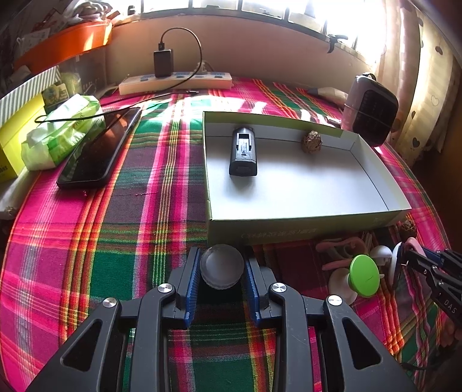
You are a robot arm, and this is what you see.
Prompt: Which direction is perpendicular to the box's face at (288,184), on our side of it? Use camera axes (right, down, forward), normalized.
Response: x=0.13, y=-0.63, z=-0.77

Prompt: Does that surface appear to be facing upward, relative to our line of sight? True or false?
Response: true

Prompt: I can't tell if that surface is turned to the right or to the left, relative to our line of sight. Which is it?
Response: to the right

